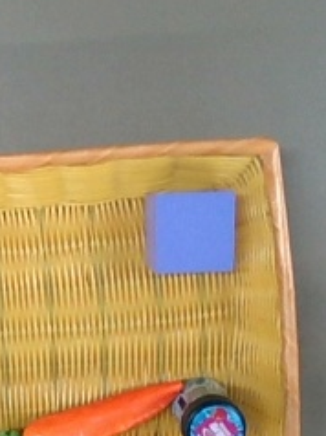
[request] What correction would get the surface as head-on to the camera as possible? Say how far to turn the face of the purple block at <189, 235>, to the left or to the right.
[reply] Turn it 8 deg to the left.
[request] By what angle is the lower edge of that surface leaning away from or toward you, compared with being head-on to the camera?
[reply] 2 deg away from me.
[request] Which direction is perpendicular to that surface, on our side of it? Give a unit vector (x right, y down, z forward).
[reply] [0.11, 0.00, -0.99]
